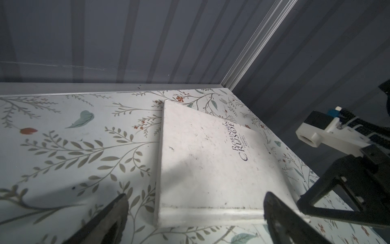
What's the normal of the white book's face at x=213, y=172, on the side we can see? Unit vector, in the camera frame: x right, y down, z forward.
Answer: (0.47, -0.67, -0.57)
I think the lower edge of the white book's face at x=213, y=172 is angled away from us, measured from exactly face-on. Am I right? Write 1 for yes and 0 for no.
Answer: 0
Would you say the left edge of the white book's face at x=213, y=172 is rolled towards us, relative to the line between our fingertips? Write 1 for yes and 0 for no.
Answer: 1
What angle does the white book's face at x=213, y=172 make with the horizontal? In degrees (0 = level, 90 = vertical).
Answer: 0°.
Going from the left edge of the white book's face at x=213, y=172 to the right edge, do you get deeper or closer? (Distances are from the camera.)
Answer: Deeper.
